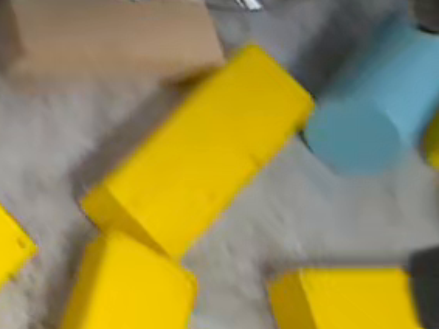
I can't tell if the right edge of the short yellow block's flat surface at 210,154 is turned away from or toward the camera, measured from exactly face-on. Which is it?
away from the camera

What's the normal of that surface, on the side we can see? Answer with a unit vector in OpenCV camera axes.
[0.60, -0.41, -0.69]

